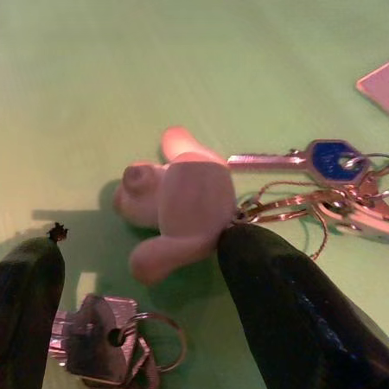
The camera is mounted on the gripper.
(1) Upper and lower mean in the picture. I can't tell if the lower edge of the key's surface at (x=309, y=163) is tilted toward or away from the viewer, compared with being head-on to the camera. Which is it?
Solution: toward
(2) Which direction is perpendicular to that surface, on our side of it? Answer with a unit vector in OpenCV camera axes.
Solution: x=0.06, y=-0.64, z=-0.77
